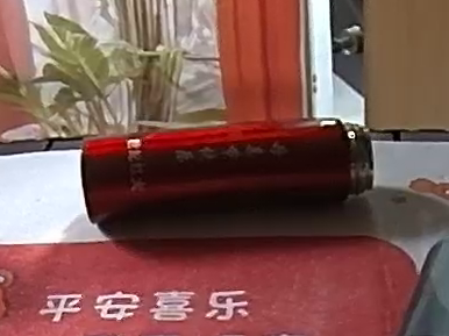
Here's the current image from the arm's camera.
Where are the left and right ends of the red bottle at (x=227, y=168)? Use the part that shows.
(x=82, y=181) and (x=371, y=160)
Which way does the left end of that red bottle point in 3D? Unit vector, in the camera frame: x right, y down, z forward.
[-1.00, 0.07, -0.03]
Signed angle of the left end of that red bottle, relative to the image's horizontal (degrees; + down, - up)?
4
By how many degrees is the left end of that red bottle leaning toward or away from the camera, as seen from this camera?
Toward by 2 degrees.
